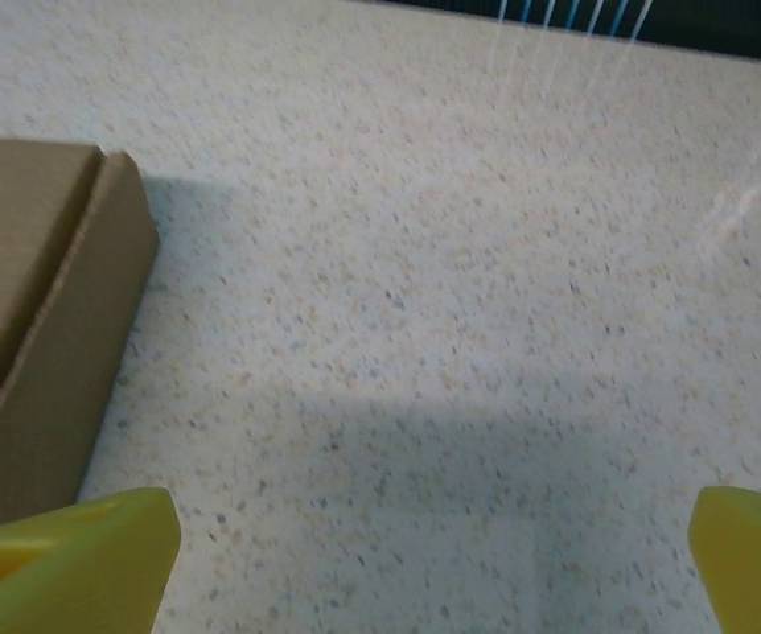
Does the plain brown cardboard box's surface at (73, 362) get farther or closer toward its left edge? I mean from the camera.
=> closer
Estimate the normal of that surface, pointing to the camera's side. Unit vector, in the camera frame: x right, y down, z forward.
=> (1.00, 0.06, 0.06)
